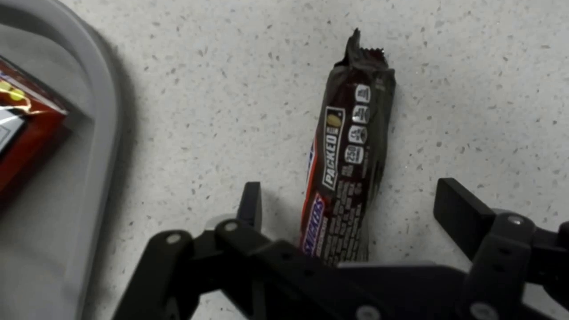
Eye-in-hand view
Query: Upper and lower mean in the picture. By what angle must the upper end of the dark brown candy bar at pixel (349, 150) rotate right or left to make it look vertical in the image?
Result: Turn it 11 degrees left
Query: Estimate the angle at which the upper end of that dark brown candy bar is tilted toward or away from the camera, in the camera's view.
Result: 6 degrees toward
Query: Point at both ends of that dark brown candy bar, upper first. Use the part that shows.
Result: (373, 31) and (326, 264)
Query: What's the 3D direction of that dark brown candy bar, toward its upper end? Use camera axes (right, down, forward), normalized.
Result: x=0.16, y=-0.97, z=-0.16
